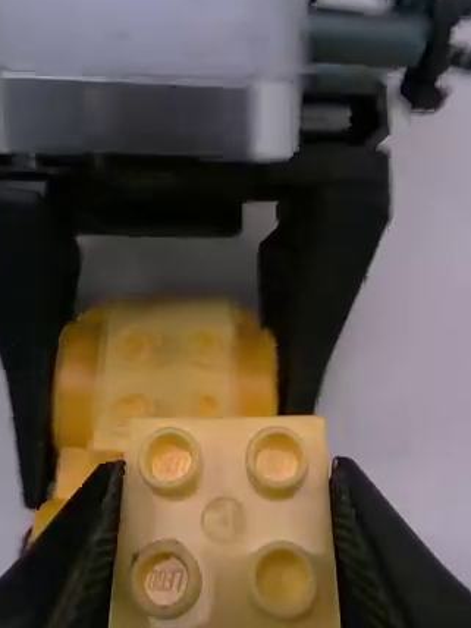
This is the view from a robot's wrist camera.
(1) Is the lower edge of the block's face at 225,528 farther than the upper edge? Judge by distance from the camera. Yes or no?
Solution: no
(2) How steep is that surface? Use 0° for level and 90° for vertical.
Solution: 6 degrees
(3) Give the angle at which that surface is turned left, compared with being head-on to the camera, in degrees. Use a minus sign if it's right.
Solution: 1
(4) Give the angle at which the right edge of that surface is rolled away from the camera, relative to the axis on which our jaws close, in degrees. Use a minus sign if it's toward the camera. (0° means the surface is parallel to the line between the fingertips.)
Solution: 0
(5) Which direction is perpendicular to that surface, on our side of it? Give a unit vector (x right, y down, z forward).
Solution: (0.00, -0.47, -0.88)
